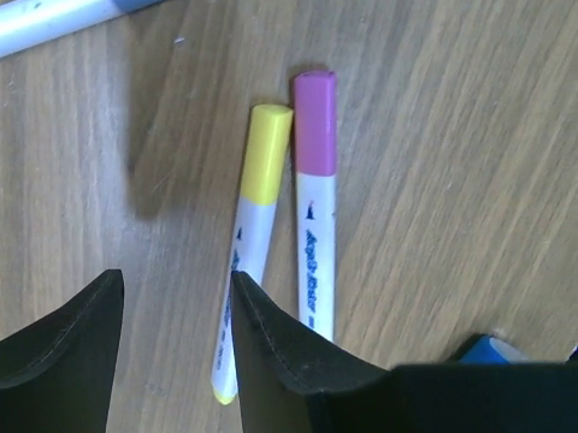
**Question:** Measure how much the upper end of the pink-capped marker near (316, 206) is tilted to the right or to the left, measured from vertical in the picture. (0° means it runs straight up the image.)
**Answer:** 0°.

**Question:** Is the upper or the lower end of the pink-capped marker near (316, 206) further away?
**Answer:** Lower.

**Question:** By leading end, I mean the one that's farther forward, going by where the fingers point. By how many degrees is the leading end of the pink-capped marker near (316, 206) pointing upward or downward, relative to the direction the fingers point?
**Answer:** Up by 66°.

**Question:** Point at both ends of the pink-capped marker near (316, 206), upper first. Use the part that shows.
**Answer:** (316, 70) and (315, 340)

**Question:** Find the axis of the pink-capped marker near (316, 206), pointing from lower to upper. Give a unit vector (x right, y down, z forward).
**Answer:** x=-0.02, y=-0.90, z=-0.44

